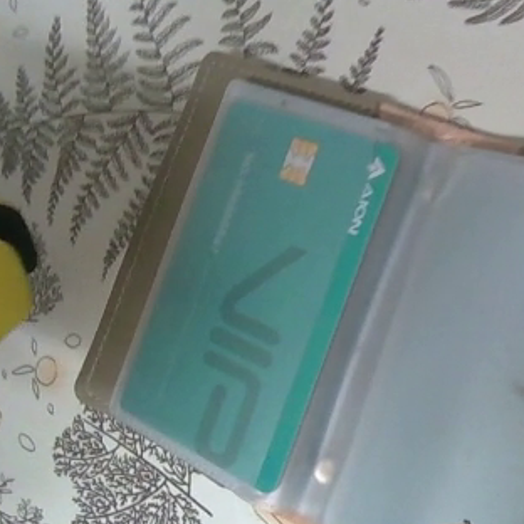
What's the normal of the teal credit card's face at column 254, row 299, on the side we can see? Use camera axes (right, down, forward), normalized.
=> [-0.64, -0.16, -0.75]
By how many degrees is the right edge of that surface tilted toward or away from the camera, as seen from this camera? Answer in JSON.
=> {"direction": "toward", "degrees": 41}
